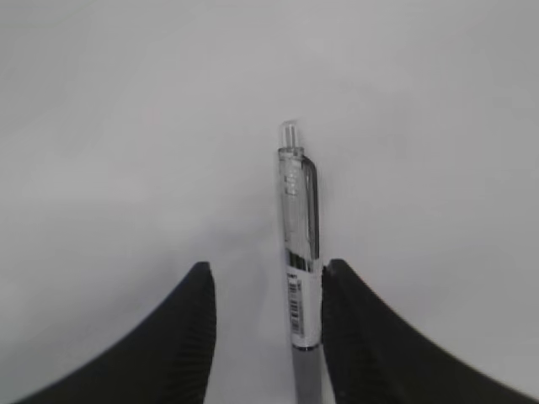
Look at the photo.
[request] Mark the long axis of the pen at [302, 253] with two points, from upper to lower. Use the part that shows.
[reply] [296, 120] and [309, 403]
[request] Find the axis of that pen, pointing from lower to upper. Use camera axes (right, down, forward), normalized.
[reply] (-0.04, -1.00, -0.02)
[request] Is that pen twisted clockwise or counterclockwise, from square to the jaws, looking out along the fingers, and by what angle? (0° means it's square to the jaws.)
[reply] 2 degrees counterclockwise.
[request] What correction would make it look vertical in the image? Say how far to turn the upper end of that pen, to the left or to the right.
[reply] Turn it 2 degrees to the right.
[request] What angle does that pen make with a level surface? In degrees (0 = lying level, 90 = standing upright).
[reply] 4 degrees.
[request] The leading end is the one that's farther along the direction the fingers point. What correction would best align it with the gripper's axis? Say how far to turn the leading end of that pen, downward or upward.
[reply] Turn it 64 degrees downward.
